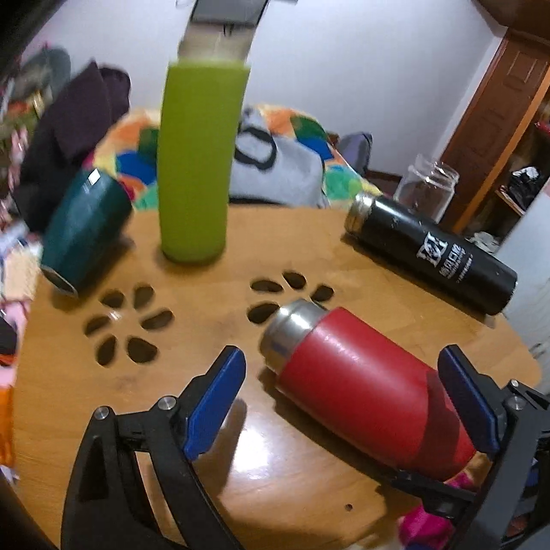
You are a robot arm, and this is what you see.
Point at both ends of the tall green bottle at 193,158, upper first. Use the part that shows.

211,56 and 192,263

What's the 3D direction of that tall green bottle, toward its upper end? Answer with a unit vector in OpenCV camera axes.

(0.14, -0.74, -0.66)

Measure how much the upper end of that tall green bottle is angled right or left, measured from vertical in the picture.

5° right

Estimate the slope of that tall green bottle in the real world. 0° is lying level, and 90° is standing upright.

89°

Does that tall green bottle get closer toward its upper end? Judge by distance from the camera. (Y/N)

Y

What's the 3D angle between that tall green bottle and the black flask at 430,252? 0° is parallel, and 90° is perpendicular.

88°

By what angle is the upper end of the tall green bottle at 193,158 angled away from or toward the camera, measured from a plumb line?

1° away from the camera

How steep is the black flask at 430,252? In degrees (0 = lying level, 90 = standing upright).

2°

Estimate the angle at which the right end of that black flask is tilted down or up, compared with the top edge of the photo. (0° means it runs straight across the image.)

31° down

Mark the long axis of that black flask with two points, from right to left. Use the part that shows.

508,301 and 349,207

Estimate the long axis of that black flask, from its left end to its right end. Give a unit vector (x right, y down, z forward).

(0.81, 0.49, -0.31)

